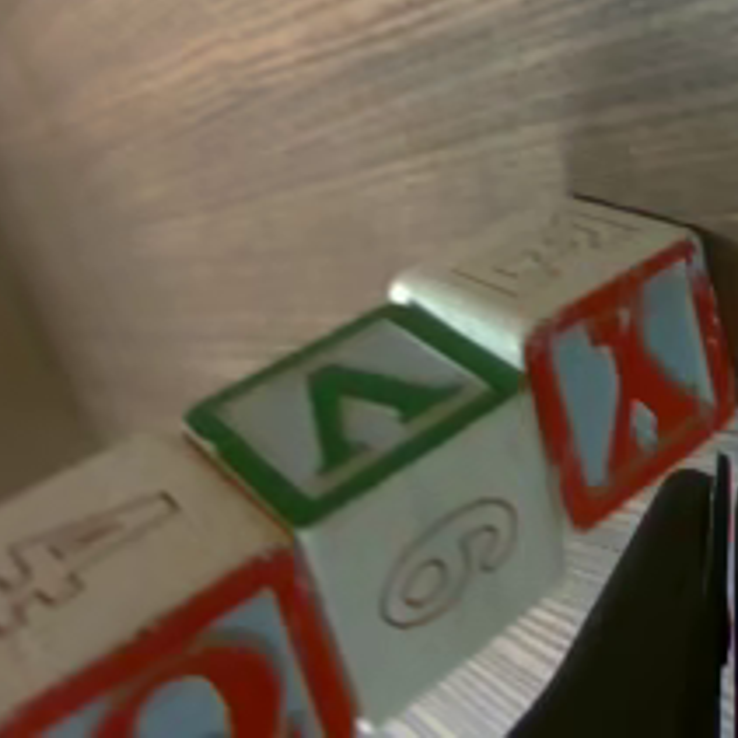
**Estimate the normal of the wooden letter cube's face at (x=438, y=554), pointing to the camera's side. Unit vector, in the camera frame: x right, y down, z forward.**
x=0.53, y=0.33, z=-0.78

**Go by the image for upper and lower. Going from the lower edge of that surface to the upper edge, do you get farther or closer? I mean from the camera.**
Closer

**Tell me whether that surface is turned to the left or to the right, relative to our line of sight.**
To the right

